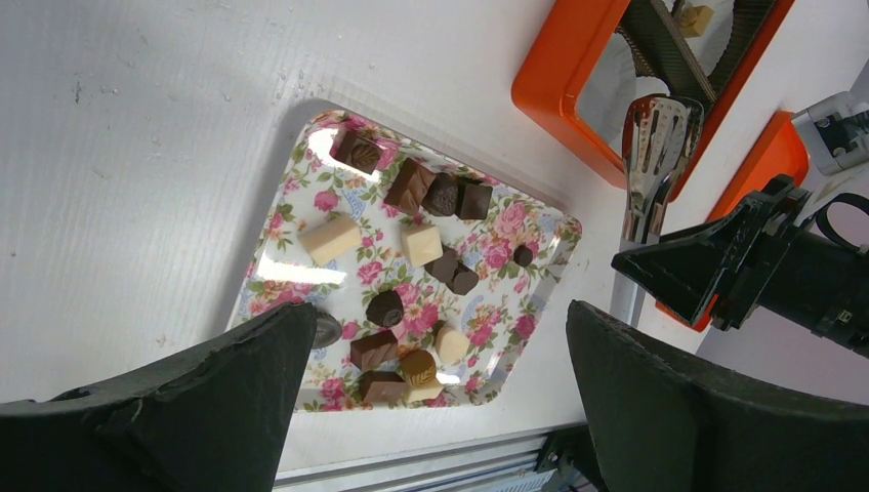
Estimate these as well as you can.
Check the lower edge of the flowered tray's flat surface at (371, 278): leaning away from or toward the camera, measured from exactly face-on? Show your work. Normal (right, down, forward): x=0.54, y=0.39, z=-0.75
Result: Away
